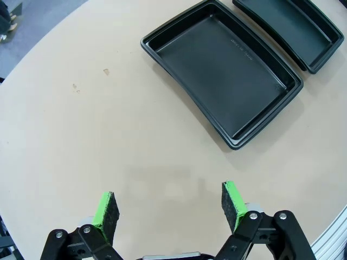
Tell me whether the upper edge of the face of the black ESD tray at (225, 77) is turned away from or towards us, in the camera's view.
away from us
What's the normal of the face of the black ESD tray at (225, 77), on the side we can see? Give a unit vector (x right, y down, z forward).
x=-0.09, y=-0.15, z=-0.98
